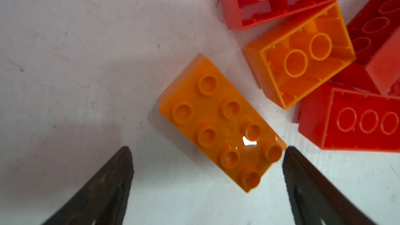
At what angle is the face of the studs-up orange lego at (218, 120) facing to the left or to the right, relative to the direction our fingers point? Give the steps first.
Normal (right, down, forward): x=0.19, y=0.36, z=-0.91
Fingers: x=0.02, y=-0.69, z=0.72
Result: Right by 13 degrees

